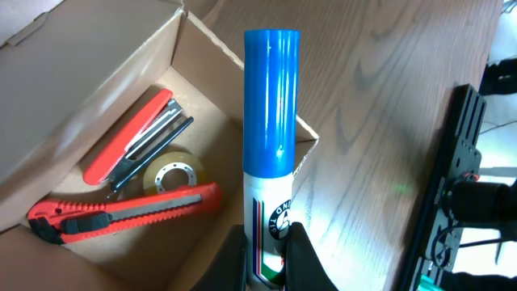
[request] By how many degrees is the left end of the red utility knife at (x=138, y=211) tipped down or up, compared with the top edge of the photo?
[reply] 11 deg down
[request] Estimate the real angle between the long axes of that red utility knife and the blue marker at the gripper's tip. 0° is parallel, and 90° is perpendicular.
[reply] 82 deg
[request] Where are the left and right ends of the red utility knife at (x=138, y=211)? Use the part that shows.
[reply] (x=28, y=233) and (x=221, y=194)
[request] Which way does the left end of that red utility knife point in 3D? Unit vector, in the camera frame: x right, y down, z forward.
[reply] (-0.95, 0.15, -0.28)
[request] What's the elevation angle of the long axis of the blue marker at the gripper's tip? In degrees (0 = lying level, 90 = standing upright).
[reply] 14 deg
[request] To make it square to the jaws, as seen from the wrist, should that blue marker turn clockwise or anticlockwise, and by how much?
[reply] turn it 3 deg anticlockwise
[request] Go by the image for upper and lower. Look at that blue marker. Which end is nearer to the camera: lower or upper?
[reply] upper
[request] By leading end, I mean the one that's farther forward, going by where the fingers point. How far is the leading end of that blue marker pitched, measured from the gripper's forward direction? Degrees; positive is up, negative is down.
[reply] 74
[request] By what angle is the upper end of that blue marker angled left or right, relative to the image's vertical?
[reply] 3 deg right
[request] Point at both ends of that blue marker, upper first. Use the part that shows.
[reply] (x=276, y=29) and (x=260, y=290)
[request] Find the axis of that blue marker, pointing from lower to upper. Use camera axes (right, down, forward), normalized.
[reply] (0.05, -0.98, -0.18)
